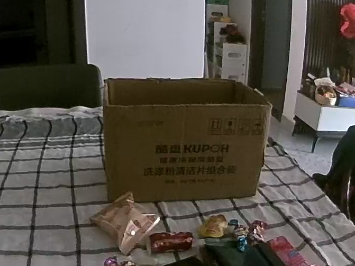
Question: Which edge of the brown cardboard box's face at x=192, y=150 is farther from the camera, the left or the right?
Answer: Right

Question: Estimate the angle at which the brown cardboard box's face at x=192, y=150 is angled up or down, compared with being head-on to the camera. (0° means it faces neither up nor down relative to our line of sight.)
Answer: 28 degrees down

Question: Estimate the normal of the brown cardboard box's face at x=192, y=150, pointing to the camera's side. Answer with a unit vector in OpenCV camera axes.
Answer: [0.17, 0.41, -0.89]

